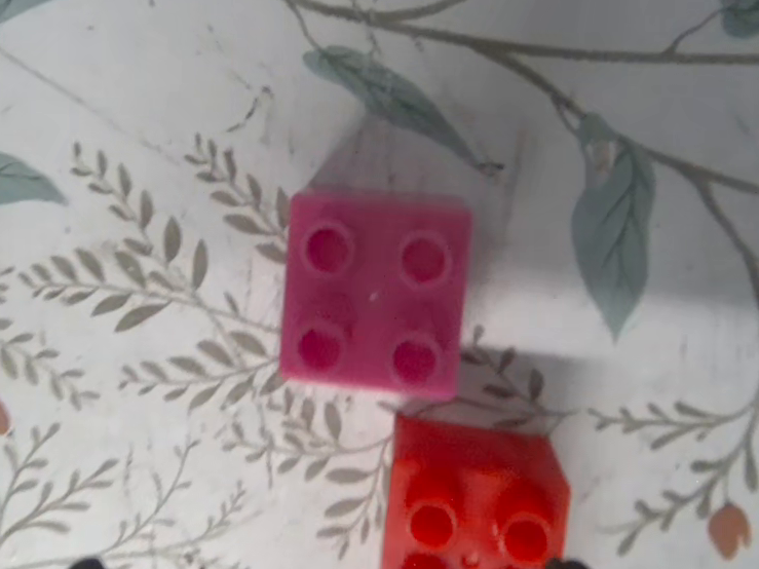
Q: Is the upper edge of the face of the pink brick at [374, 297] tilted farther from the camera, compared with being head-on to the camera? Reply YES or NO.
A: NO
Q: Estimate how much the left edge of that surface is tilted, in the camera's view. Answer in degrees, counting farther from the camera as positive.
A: 2
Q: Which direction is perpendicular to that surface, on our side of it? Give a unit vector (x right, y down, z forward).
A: [-0.02, 0.20, -0.98]
